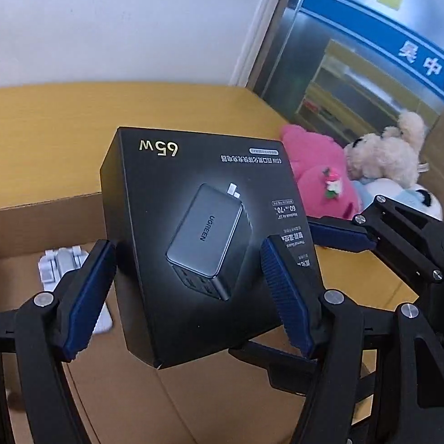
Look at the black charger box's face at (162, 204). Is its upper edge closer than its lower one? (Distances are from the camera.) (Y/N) N
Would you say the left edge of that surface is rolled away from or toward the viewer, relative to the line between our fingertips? toward
